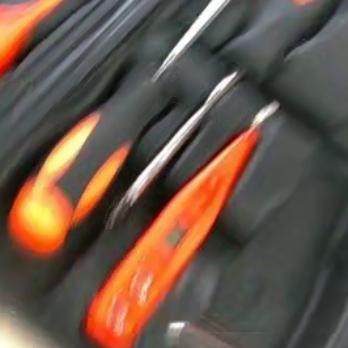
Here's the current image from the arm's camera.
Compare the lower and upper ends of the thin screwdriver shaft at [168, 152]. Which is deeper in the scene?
the upper end

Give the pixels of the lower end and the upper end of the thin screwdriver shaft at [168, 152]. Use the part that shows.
[106, 224] and [238, 70]

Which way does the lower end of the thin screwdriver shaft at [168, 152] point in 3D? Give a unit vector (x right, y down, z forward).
[-0.50, 0.61, -0.61]

